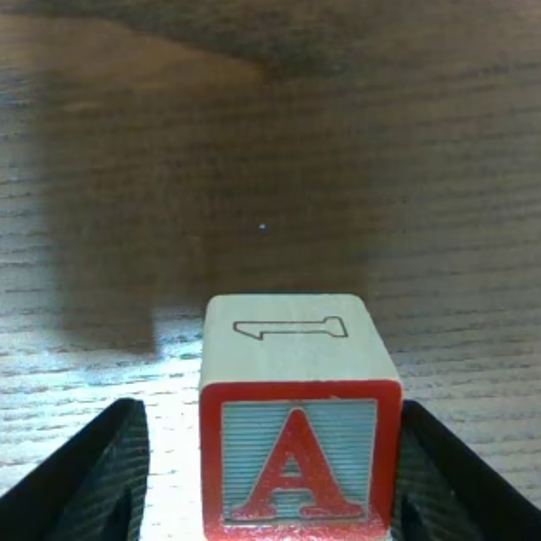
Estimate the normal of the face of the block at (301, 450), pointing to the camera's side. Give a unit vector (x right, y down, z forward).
(0.07, 0.34, -0.94)

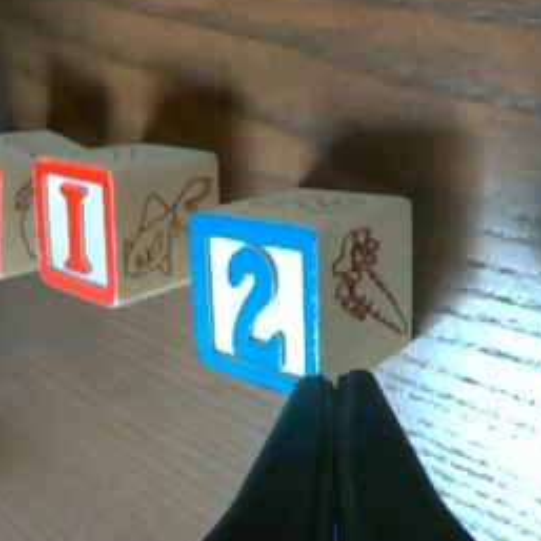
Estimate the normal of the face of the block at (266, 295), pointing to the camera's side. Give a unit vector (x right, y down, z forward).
(-0.65, 0.23, -0.72)

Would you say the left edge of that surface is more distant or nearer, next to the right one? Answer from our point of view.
More distant.

